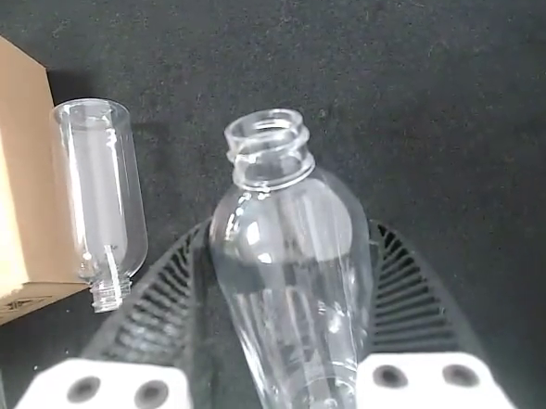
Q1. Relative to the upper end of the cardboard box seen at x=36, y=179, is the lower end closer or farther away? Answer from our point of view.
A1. closer

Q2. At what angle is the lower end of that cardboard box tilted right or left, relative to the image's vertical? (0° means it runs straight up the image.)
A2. 5° right

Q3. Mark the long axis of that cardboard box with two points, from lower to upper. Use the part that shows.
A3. x=48, y=315 and x=25, y=39

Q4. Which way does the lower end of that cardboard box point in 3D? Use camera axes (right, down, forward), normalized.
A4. [0.31, 0.87, -0.39]

